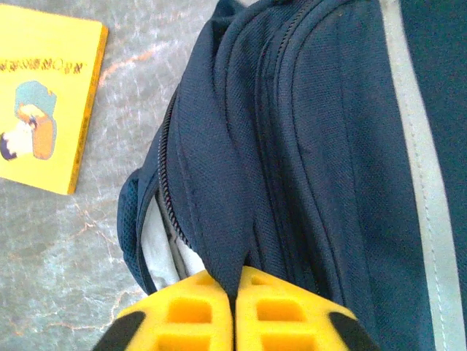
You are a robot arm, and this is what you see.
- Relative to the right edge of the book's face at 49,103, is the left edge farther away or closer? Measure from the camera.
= Farther away
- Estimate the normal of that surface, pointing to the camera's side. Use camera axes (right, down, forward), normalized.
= x=-0.18, y=0.01, z=-0.98
